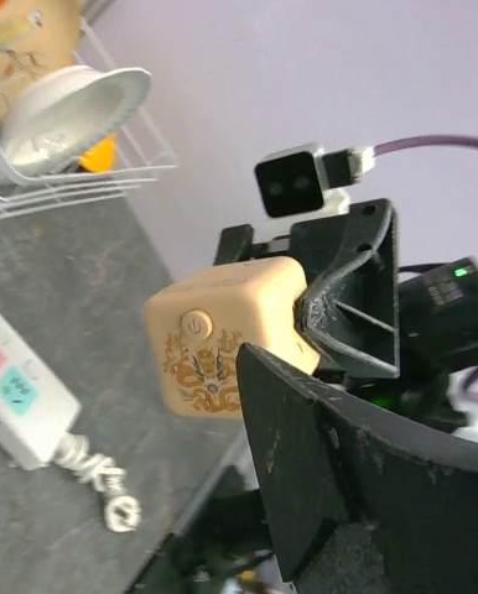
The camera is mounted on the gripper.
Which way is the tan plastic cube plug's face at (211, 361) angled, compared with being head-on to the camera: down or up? down
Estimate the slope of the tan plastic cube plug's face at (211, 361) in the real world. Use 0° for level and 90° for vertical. 86°
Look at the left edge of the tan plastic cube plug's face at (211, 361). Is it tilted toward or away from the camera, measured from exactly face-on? away
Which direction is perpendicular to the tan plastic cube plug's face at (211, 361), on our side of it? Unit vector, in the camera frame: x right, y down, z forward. x=-0.31, y=0.27, z=-0.91
